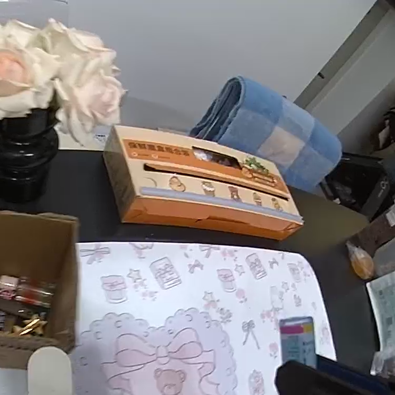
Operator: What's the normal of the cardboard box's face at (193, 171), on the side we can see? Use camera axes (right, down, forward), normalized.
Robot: [0.51, -0.57, -0.64]
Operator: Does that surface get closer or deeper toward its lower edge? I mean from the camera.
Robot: Closer.
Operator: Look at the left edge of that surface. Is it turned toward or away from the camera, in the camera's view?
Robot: Toward the camera.
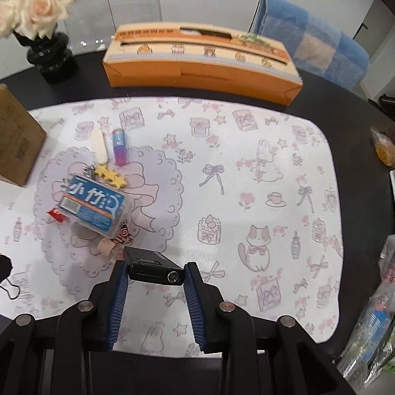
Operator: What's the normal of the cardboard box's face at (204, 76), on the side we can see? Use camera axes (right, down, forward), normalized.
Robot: [-0.05, 0.96, -0.28]
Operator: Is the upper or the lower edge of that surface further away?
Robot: The lower edge.
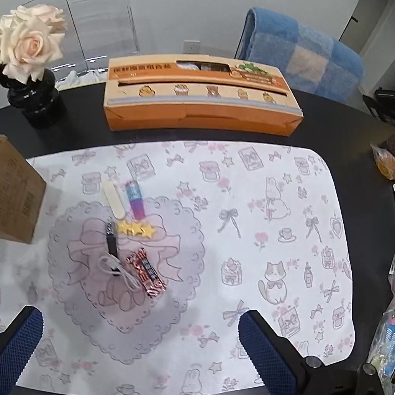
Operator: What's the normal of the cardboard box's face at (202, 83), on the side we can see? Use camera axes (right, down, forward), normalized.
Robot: [0.16, -0.36, -0.92]
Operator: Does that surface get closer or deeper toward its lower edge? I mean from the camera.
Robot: Closer.
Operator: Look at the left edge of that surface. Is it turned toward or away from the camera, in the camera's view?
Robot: Toward the camera.
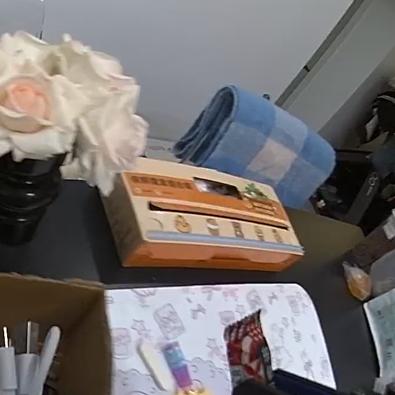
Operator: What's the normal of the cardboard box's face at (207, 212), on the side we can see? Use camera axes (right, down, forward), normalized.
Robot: [0.56, -0.59, -0.58]
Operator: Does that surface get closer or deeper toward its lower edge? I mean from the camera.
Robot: Closer.
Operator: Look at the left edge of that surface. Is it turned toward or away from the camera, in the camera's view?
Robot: Toward the camera.
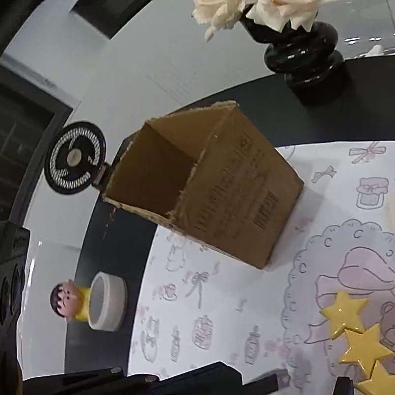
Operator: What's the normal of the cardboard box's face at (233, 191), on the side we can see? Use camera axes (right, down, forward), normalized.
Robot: [0.55, 0.13, -0.82]
